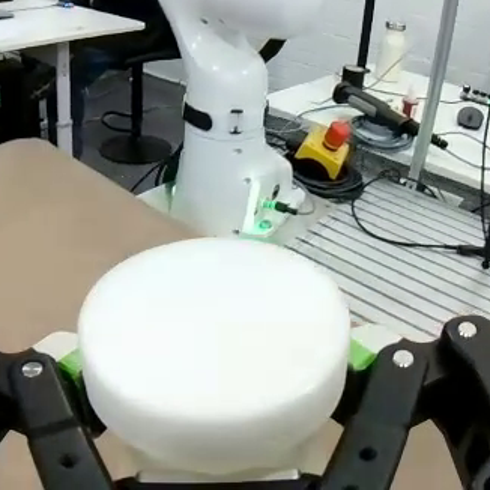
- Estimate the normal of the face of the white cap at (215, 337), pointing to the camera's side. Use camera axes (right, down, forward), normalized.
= (-0.05, -0.81, -0.59)
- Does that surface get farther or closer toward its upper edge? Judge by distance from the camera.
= farther
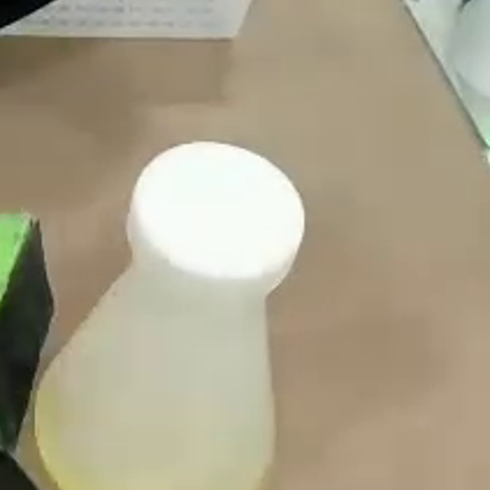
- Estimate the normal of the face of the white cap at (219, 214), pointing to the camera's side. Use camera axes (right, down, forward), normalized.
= (0.19, -0.58, -0.79)
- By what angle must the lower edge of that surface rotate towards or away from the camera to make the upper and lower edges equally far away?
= turn it 38° away from the camera
